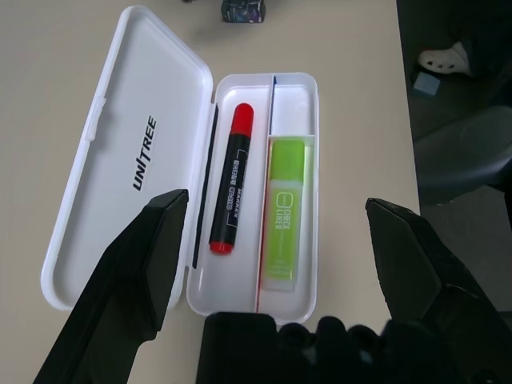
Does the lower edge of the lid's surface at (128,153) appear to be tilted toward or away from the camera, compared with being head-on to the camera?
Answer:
toward
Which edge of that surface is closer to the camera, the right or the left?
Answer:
left
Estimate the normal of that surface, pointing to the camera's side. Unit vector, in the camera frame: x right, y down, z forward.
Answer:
(0.85, -0.11, -0.52)
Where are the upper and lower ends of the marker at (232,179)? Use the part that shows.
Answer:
(246,103) and (218,253)
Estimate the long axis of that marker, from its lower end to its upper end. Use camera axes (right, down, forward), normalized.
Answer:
(0.14, -0.92, 0.36)
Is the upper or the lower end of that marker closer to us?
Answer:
lower
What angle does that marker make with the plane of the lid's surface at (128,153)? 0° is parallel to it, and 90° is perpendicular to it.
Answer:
2°
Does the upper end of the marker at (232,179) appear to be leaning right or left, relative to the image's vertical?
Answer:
right
